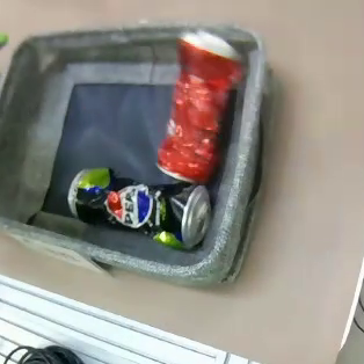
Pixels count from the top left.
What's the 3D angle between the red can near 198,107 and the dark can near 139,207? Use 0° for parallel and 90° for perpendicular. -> 80 degrees
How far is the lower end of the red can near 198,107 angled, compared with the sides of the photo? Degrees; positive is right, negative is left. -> -13
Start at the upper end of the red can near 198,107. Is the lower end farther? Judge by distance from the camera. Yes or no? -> yes
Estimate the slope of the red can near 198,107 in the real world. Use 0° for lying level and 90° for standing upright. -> 28 degrees
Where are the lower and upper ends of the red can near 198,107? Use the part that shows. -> 181,179 and 214,34
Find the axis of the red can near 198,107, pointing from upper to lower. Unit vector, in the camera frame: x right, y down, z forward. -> x=-0.23, y=0.91, z=0.35
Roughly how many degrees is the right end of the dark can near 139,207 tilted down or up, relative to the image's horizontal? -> 13 degrees down
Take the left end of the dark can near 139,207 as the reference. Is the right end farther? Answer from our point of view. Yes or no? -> no
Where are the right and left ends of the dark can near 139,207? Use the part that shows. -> 209,224 and 69,191
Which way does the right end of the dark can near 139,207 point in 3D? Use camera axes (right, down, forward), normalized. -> x=0.90, y=0.18, z=-0.39
